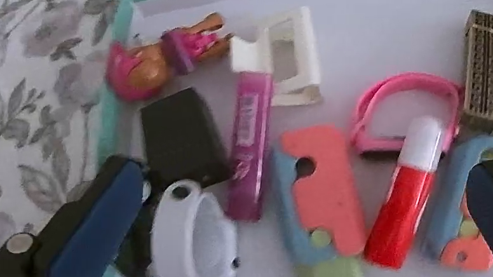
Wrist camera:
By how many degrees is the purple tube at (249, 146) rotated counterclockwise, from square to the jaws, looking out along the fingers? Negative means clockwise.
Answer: -4
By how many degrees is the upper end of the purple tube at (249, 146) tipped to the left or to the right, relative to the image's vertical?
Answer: to the right by 3°
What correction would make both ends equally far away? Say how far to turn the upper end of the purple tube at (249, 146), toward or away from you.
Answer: turn it away from me by 7°
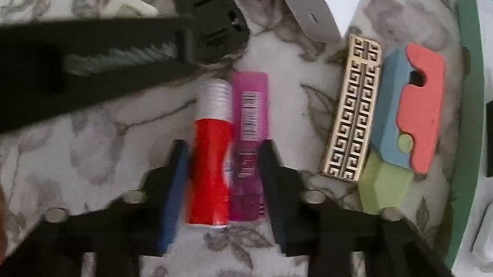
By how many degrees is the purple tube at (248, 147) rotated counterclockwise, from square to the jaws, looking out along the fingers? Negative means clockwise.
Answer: -6
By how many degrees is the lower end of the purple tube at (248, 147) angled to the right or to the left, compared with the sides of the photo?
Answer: to the left by 4°
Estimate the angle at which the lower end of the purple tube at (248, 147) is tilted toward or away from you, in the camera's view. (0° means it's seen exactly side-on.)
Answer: toward me by 8°
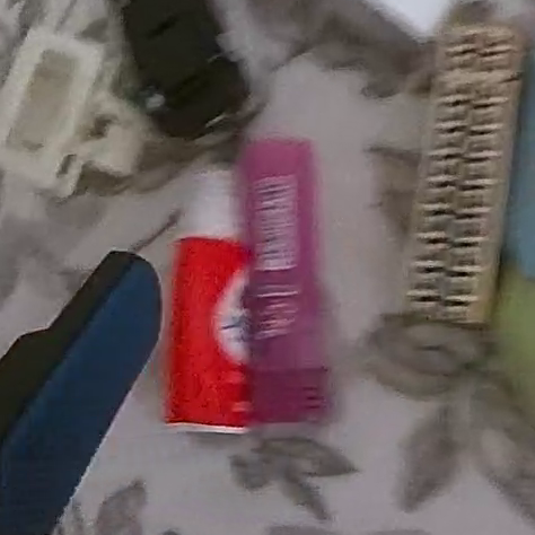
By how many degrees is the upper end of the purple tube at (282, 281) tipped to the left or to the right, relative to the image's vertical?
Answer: to the left by 4°
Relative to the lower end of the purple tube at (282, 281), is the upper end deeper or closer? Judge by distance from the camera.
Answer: deeper
